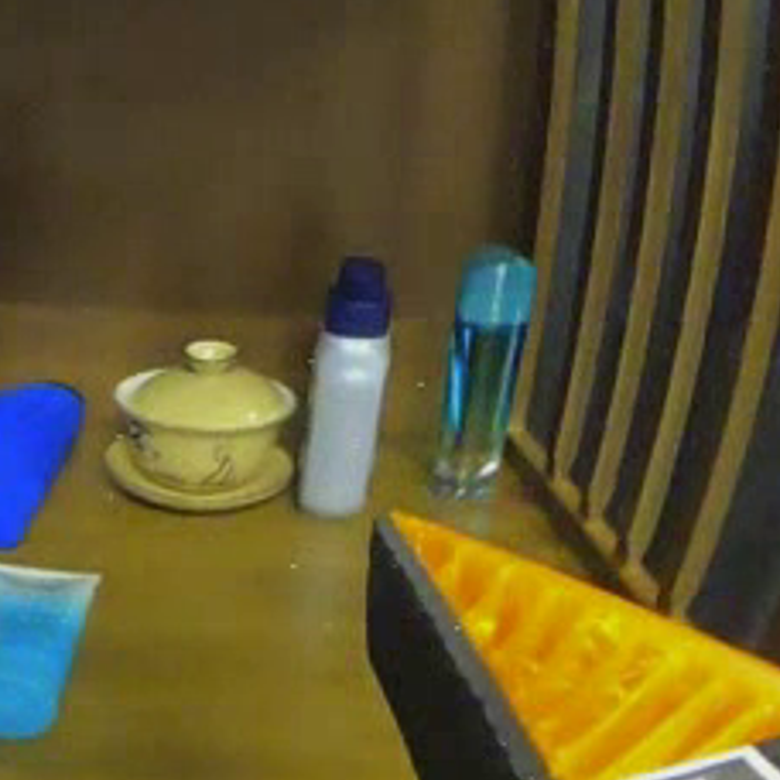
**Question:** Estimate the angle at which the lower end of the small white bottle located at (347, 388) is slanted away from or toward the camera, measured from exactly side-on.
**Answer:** Away by 19 degrees

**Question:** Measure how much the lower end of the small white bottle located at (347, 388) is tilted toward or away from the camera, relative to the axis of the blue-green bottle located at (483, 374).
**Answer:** Toward by 8 degrees

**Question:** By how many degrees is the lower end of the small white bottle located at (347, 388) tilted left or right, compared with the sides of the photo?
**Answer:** Left by 7 degrees

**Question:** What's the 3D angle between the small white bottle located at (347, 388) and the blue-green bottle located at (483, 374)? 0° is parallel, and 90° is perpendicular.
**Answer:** 8 degrees

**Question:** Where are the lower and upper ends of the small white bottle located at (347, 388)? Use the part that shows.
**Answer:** (329, 519) and (362, 257)

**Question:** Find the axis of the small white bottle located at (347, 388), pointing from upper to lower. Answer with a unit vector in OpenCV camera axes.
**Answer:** x=-0.10, y=0.94, z=0.32

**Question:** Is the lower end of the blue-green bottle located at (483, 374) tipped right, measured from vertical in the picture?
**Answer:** No

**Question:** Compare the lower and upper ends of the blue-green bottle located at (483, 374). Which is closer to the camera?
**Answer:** Upper

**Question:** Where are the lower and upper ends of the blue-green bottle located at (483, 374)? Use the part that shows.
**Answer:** (458, 503) and (502, 245)

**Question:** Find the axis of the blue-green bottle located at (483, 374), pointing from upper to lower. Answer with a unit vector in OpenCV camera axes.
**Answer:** x=-0.09, y=0.89, z=0.45

